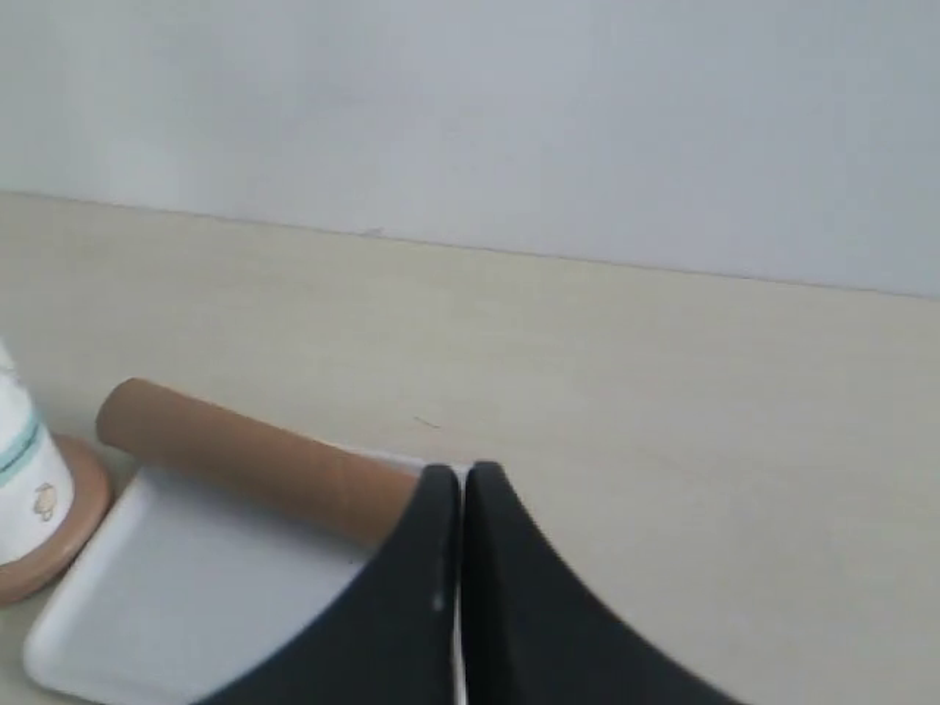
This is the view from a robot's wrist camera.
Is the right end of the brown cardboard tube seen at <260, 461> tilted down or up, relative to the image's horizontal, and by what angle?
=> 21 degrees down
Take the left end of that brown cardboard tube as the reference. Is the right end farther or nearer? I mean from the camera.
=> Nearer
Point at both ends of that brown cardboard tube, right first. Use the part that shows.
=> <403, 516> and <105, 402>
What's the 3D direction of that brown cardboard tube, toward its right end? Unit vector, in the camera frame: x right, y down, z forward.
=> x=0.93, y=0.30, z=-0.21
